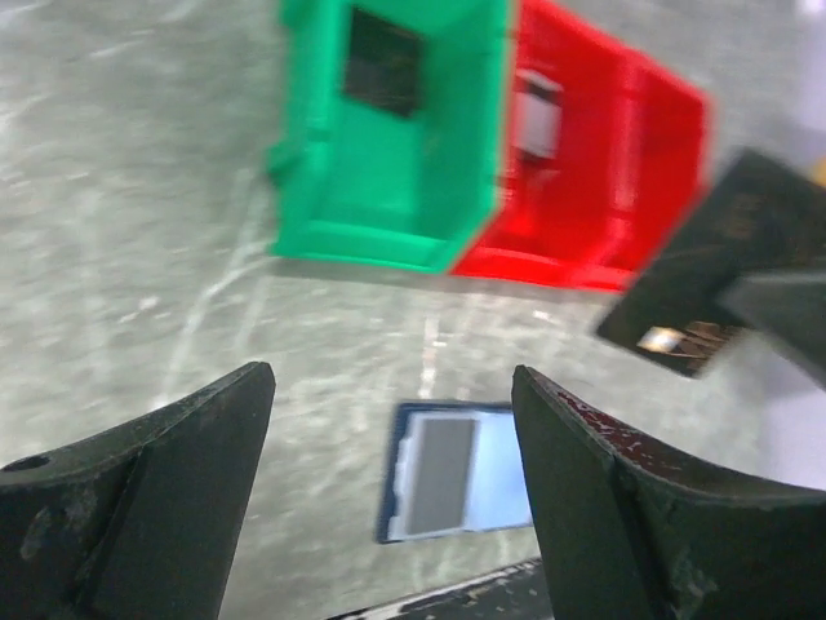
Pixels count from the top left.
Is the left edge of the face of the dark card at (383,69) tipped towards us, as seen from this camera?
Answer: Yes
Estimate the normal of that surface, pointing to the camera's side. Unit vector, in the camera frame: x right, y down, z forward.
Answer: x=0.52, y=0.09, z=-0.85
